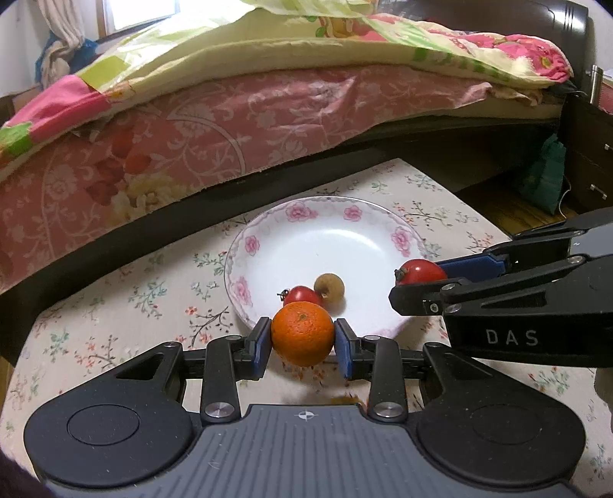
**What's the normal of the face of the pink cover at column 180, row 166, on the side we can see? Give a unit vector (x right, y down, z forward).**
(0.44, 0.31, -0.84)

